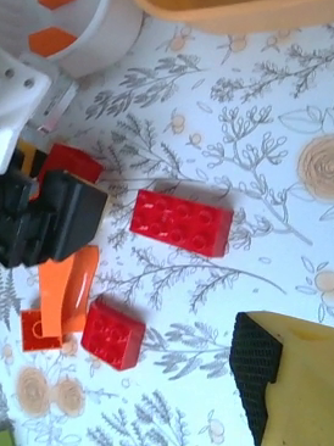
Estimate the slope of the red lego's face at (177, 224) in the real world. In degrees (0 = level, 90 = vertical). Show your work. Normal (right, down, forward): x=-0.48, y=-0.03, z=-0.88
Up: x=-0.49, y=-0.04, z=-0.87
Result: 1 degree.
